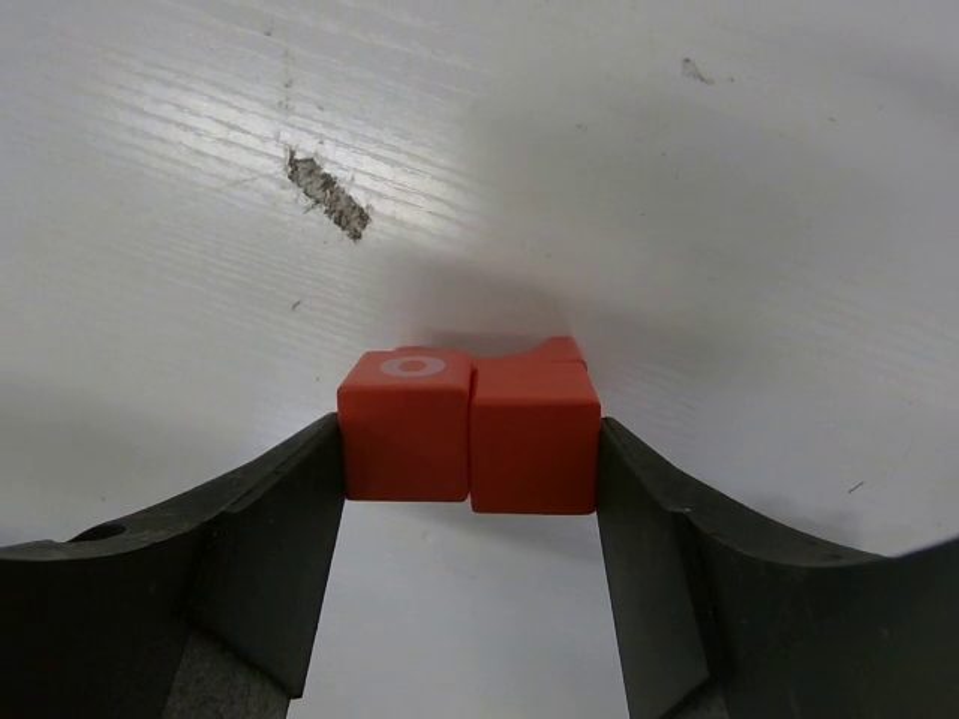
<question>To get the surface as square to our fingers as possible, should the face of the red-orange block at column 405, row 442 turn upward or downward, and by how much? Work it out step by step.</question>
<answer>Normal (right, down, forward): (-0.07, 0.21, -0.98)
Fingers: (0.02, -0.77, 0.64)
Result: turn it downward by 38°</answer>
